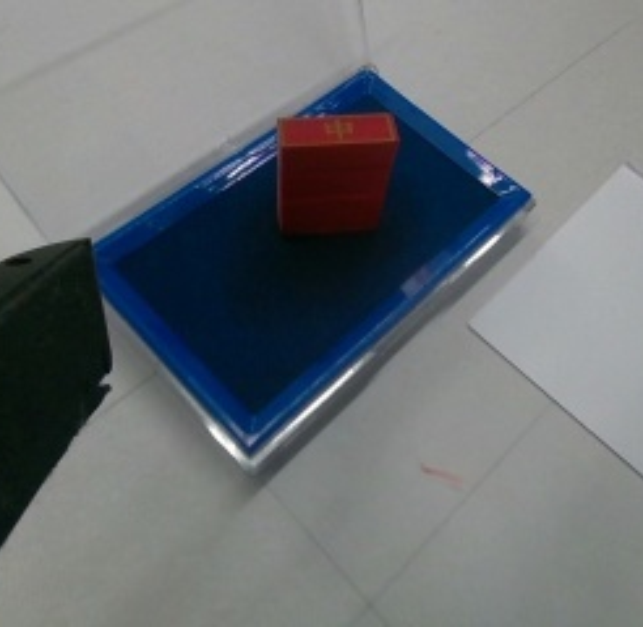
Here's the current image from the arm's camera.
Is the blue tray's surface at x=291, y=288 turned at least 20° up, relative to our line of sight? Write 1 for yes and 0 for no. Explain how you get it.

Normal (right, down, forward): (0.05, -0.45, -0.89)
Result: 1

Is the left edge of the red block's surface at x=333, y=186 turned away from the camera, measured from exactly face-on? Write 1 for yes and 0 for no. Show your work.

Normal (right, down, forward): (0.12, 0.88, -0.46)
Result: 0

